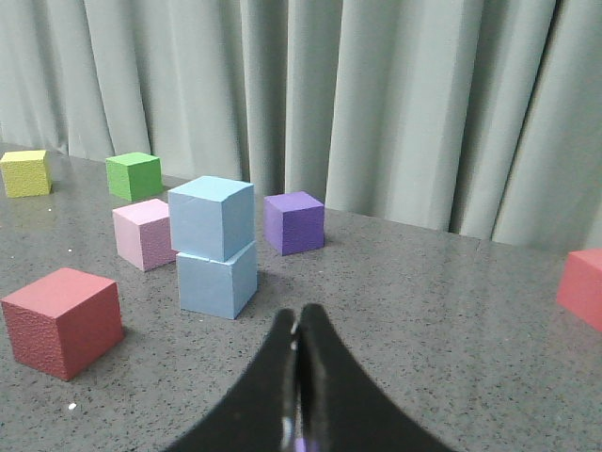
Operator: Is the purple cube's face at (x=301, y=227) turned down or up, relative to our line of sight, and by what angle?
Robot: Down by 24 deg
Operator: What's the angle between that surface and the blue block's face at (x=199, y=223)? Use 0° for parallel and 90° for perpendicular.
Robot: 52 deg
